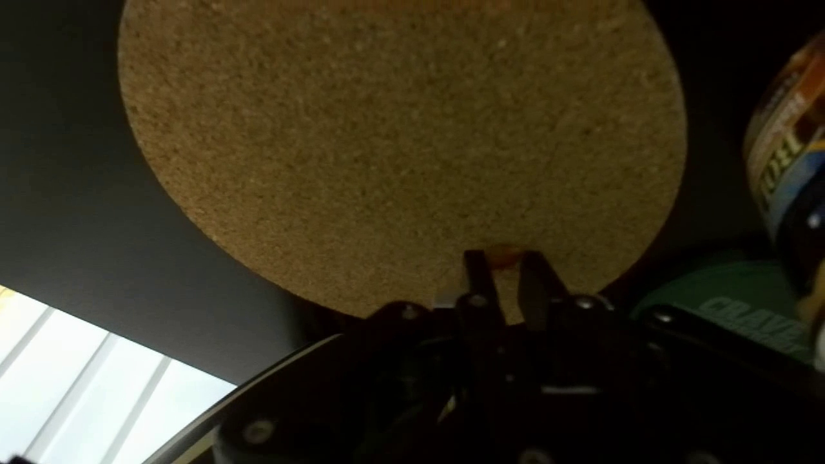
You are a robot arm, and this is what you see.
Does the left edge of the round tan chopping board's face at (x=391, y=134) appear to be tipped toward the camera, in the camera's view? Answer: no
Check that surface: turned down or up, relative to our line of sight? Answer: down
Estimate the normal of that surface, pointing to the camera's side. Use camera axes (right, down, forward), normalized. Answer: x=-0.19, y=0.74, z=-0.64
